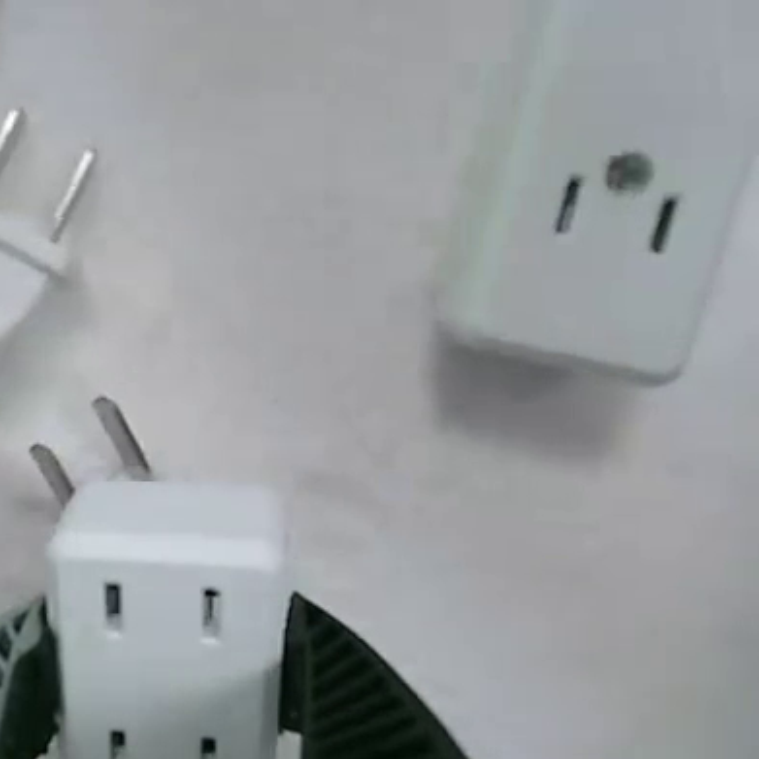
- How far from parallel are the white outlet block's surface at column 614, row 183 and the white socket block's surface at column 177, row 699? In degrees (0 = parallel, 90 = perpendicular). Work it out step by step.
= Normal (right, down, forward): (0.21, 0.18, -0.96)
Other normal: (0.13, 0.24, -0.96)
Result: 6 deg
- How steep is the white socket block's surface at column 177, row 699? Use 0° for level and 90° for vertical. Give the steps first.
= Normal (right, down, forward): (0.13, 0.24, -0.96)
Up: (0.20, 0.27, -0.94)
Result: 5 deg
